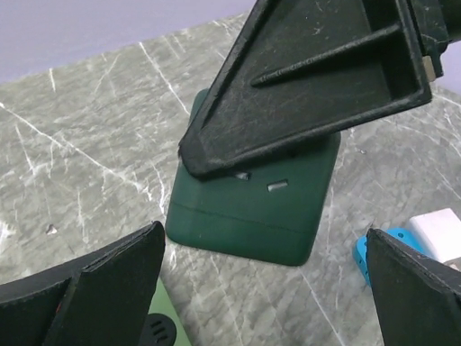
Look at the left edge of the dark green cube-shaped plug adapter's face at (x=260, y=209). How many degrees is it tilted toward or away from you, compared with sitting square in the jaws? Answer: 8 deg toward
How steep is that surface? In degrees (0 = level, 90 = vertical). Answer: 48 deg
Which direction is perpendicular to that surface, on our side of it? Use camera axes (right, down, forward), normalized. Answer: (0.00, 0.05, -1.00)
